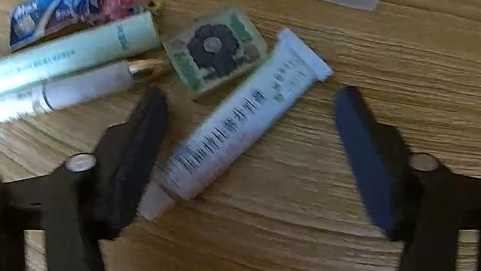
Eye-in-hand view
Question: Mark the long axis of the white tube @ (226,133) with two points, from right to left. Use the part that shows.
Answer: (312,50) and (138,211)

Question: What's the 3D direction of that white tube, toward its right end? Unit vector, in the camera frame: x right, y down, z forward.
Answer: [0.72, -0.70, 0.02]

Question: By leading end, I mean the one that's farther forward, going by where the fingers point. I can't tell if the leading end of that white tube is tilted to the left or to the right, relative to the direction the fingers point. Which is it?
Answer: right

